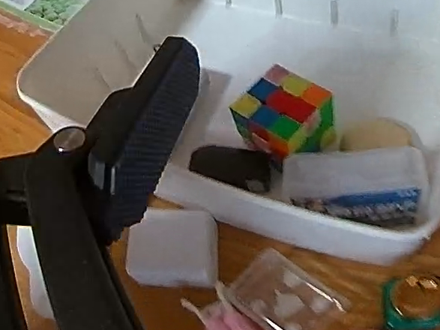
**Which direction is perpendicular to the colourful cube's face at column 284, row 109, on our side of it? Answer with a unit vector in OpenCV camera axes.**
(-0.22, -0.49, -0.84)

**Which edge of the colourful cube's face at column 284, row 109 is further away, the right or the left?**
Left.

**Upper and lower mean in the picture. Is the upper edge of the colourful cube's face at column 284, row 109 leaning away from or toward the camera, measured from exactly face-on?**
Away.

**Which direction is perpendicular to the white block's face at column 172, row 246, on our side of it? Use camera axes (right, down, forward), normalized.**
(-0.19, -0.49, -0.85)

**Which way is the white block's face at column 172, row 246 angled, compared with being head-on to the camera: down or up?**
Up.

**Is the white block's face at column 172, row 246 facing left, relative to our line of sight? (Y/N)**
Y

